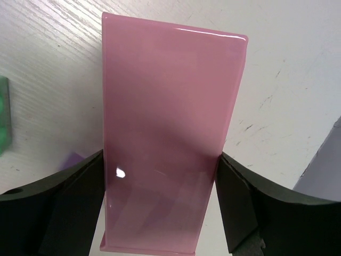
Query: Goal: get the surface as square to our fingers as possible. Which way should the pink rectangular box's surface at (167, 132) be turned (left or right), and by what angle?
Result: turn it left by 5°
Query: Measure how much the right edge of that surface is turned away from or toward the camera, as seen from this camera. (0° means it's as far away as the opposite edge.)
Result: away by 3°
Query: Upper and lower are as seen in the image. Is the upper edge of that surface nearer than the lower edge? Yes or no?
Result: yes
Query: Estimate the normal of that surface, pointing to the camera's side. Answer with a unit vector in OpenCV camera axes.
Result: (0.07, 0.39, -0.92)
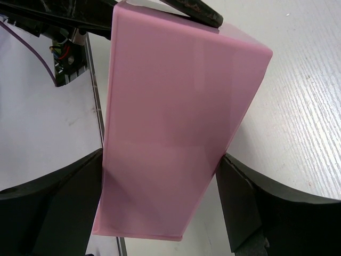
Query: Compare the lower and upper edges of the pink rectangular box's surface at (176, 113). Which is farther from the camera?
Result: lower
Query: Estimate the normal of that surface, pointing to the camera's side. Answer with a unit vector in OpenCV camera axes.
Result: (0.10, 0.54, -0.83)
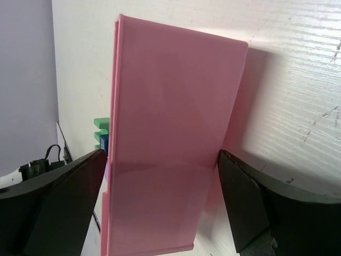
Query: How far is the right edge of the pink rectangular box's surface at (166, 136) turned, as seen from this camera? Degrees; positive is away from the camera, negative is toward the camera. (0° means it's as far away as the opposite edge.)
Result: 18
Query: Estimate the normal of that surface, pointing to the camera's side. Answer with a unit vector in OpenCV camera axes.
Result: (0.30, 0.37, -0.88)
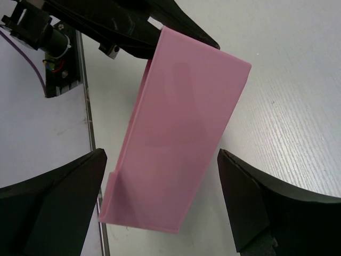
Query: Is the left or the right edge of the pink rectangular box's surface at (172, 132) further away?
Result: right
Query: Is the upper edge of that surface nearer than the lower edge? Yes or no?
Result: yes
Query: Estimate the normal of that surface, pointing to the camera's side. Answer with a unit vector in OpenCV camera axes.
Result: (0.18, 0.35, -0.92)
